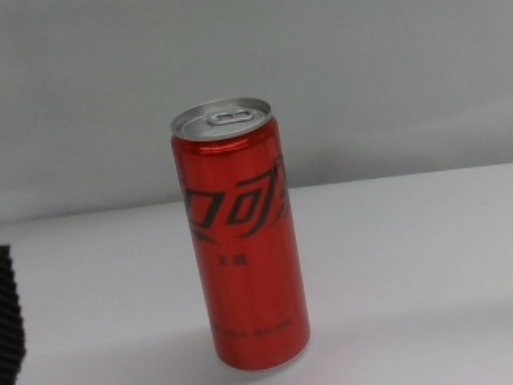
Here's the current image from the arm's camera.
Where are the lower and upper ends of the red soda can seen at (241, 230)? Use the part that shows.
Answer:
(268, 368) and (215, 101)
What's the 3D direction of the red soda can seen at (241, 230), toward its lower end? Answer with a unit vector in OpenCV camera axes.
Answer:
x=0.17, y=0.88, z=0.44
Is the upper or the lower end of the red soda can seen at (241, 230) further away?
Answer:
lower
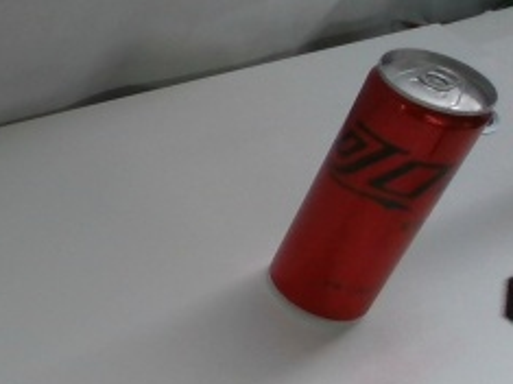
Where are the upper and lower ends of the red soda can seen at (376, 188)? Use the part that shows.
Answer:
(448, 56) and (308, 311)
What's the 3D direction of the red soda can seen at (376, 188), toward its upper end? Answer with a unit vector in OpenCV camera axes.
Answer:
x=0.38, y=-0.87, z=-0.32
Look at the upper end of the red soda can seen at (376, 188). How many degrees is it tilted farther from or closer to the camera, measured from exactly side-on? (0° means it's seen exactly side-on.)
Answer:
closer by 17 degrees
